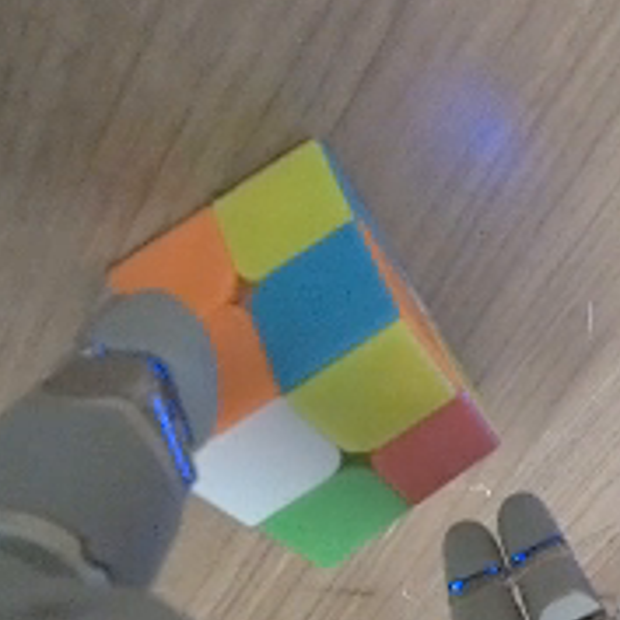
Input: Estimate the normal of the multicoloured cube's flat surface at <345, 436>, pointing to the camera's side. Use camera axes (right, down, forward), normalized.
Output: [0.25, 0.61, -0.75]
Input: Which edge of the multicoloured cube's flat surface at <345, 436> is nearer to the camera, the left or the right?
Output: left
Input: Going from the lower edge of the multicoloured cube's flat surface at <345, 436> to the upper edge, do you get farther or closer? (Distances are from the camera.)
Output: closer
